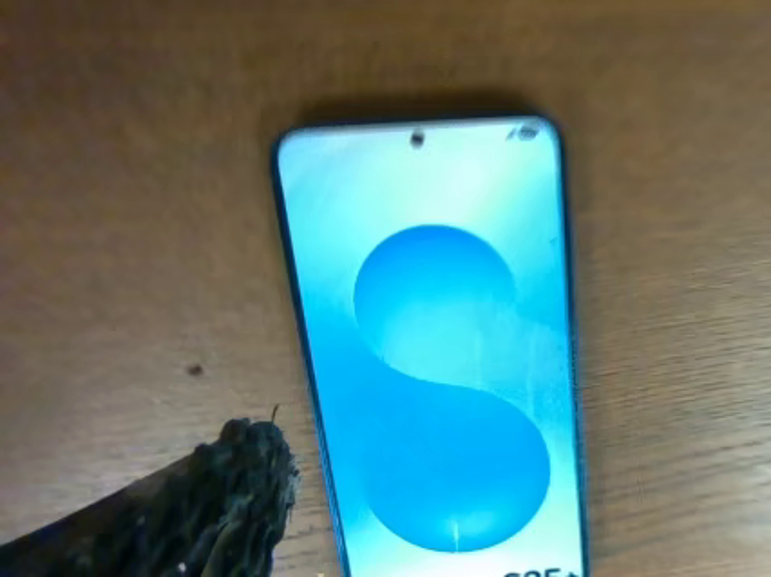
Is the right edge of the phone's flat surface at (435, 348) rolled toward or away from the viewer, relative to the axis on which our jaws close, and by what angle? Away by 5 deg
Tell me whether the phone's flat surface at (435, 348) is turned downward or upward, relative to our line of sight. Down
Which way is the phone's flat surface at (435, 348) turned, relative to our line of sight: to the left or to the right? Left
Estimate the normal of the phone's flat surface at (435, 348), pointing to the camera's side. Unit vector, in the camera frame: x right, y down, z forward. (-0.22, 0.29, -0.93)
